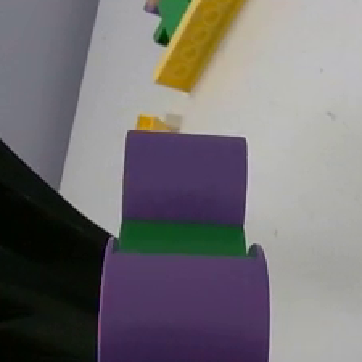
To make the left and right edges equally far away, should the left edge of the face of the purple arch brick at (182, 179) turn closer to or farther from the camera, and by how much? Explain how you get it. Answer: Normal (right, down, forward): [0.09, -0.37, -0.92]
Result: Turn it 6 degrees farther from the camera.
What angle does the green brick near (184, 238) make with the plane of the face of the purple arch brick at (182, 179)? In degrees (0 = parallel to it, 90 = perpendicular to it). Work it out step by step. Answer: Ends: left (120, 235); right (247, 242)
Axis, right to left (right, down, forward): [-1.00, -0.06, -0.01]
Other normal: [0.09, -0.37, -0.92]
Result: 3 degrees.
